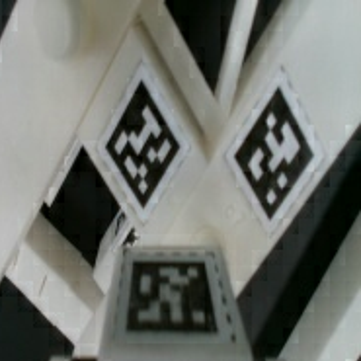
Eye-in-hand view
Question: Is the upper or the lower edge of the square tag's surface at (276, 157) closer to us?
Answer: the upper edge

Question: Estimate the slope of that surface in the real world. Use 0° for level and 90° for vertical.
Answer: 8°

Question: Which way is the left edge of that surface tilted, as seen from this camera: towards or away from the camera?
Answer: towards the camera

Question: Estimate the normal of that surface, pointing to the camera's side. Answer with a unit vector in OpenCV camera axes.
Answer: (0.07, 0.19, -0.98)

